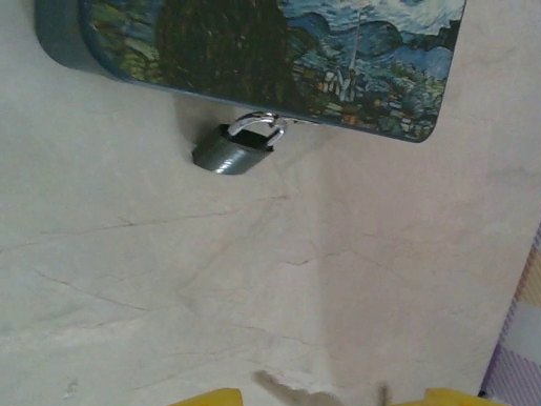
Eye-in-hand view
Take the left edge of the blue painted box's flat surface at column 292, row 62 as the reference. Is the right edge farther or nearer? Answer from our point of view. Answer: farther
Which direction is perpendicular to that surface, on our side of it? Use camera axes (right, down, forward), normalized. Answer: (0.57, 0.24, -0.79)
